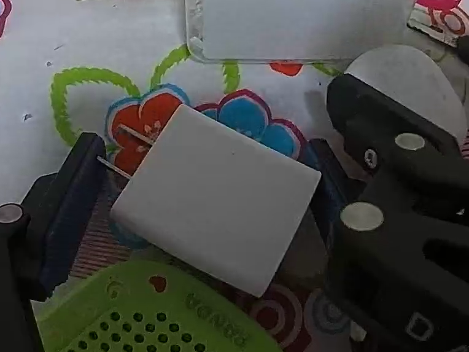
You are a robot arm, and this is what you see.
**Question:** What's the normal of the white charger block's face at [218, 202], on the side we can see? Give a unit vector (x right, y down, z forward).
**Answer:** (0.08, -0.31, -0.95)

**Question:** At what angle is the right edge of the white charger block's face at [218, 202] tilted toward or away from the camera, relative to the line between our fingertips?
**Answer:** Toward by 1 degree.

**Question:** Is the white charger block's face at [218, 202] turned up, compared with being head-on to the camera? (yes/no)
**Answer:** Yes.

